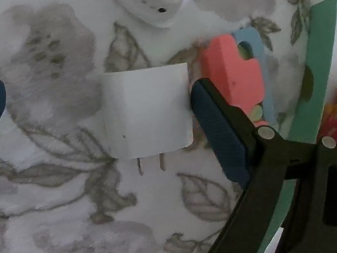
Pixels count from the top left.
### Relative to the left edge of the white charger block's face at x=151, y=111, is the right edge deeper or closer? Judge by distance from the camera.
deeper

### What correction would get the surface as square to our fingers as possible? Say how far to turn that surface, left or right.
0°

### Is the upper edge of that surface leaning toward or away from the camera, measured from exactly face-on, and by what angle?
toward the camera by 12°

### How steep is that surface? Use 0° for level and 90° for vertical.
3°

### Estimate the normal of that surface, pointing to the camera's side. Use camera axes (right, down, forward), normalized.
[0.30, 0.26, -0.92]

